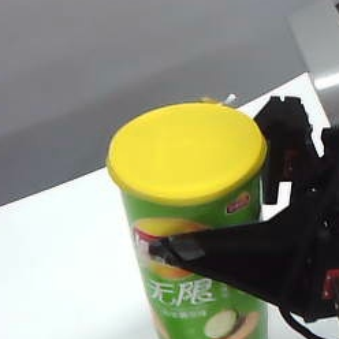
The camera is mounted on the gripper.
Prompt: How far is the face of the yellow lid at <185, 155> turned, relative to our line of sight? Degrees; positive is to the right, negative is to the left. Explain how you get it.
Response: Normal (right, down, forward): x=-0.06, y=-0.75, z=-0.65
Result: -4

